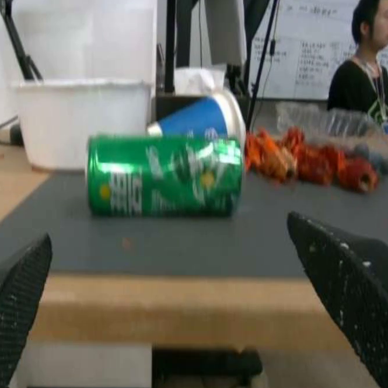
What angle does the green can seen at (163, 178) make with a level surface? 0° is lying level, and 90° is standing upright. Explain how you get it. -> Ends: right (243, 178); left (86, 179)
Axis, left to right (right, down, forward): [0.99, 0.00, 0.16]
Up: [0.05, -0.96, -0.29]
Result: 0 deg
